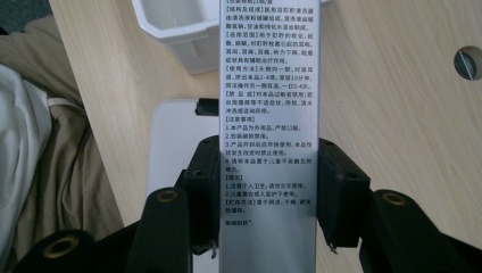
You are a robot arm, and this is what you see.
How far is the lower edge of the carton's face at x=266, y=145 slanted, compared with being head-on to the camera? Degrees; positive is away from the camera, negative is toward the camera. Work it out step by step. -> Normal (right, down, forward): (0.04, 0.00, -1.00)
Result: 2
